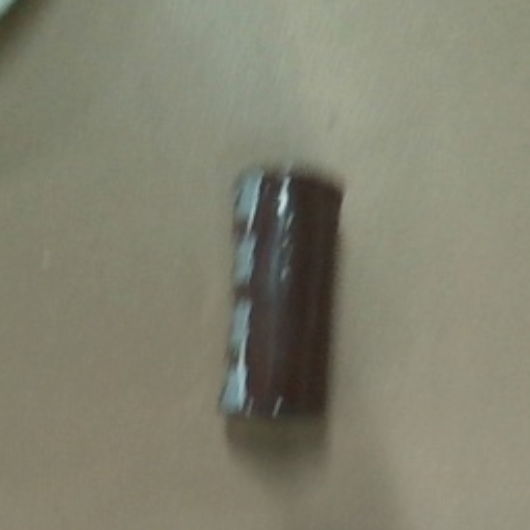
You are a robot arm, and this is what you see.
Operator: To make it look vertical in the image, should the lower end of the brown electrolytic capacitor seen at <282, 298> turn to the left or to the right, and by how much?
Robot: turn it 5° right
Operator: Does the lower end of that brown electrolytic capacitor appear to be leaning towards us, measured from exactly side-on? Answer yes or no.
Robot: yes
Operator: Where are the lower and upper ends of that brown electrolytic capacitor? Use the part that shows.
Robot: <271, 419> and <293, 169>
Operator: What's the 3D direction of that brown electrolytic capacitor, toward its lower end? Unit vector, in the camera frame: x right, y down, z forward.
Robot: x=-0.08, y=0.97, z=-0.24
